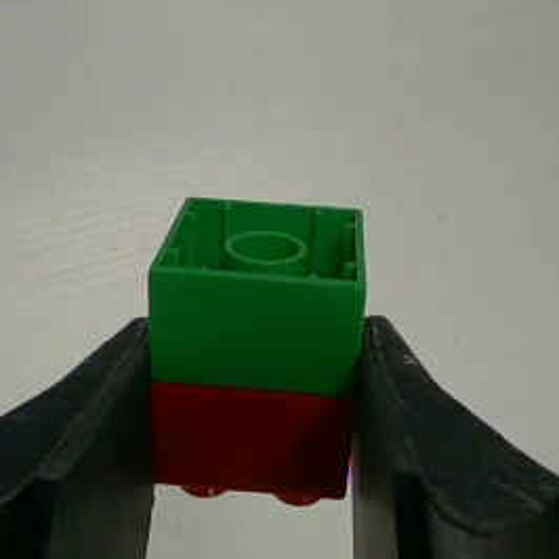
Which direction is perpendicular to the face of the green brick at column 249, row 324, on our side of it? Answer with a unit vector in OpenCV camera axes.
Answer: x=-0.08, y=0.45, z=-0.89
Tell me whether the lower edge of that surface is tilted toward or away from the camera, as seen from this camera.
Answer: Away from the camera
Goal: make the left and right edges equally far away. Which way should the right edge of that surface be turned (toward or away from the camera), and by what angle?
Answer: Turn it away from the camera by 7 degrees
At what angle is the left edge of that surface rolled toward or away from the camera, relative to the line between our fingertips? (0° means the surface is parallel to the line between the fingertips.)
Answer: Away from the camera by 4 degrees
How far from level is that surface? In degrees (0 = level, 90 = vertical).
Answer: 47 degrees
